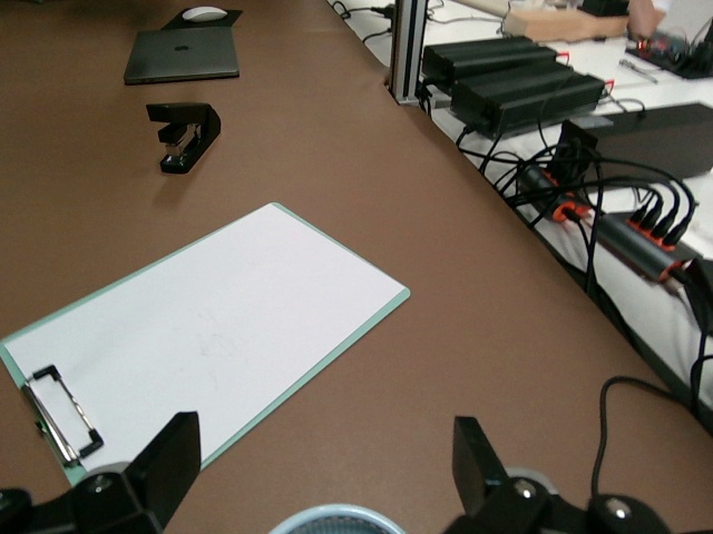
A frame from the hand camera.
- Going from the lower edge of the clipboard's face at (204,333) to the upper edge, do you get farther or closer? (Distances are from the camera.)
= Farther.
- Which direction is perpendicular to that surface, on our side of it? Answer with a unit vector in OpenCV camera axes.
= x=0.03, y=-0.73, z=-0.68
